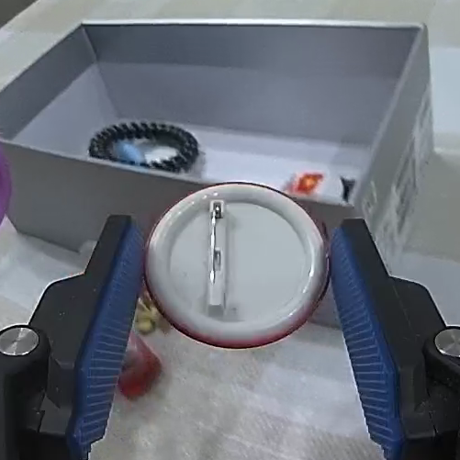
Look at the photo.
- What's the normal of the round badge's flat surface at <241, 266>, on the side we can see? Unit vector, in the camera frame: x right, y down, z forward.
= x=0.05, y=-0.45, z=-0.89
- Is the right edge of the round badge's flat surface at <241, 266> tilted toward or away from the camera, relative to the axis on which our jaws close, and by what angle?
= Away by 4°.
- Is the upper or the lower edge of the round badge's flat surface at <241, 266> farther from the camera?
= Upper.
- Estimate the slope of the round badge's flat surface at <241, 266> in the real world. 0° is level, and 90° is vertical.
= 24°.
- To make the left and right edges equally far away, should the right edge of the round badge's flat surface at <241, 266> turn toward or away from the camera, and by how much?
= Turn it toward the camera by 4°.
